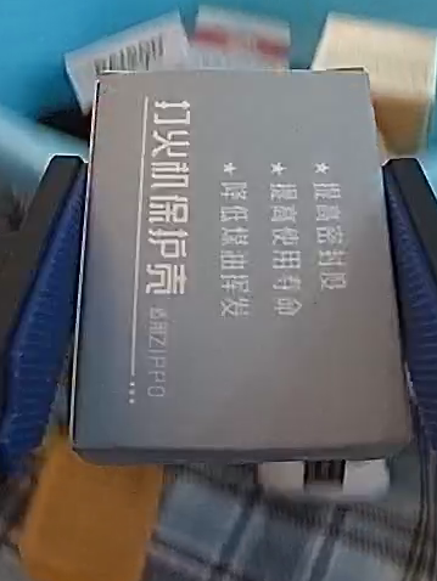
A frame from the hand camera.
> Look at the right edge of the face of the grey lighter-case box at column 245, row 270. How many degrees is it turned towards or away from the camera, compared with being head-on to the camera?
away from the camera by 2°
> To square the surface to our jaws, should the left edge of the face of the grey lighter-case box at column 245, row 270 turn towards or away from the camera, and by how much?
turn it away from the camera by 1°
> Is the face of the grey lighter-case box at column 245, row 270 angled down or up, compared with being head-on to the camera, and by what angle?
up by 20°
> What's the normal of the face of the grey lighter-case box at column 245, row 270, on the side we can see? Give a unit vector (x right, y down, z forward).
(0.01, -0.31, -0.95)
